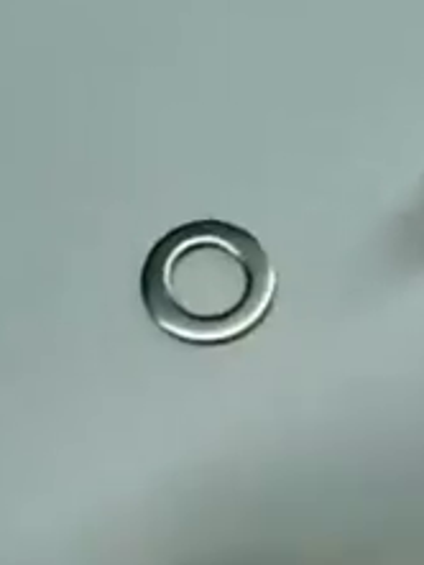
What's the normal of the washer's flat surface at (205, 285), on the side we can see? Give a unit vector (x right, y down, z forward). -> (-0.03, -0.34, -0.94)
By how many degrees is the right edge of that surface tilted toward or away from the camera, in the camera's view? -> 3° toward the camera
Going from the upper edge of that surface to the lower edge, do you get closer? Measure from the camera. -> yep
